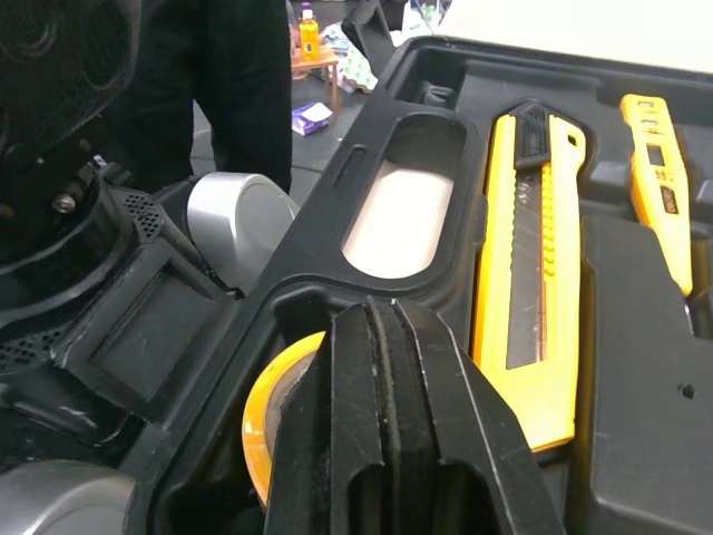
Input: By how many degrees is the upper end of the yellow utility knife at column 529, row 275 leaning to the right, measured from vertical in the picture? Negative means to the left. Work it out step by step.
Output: Ends: upper column 530, row 102; lower column 526, row 449
Result: 1
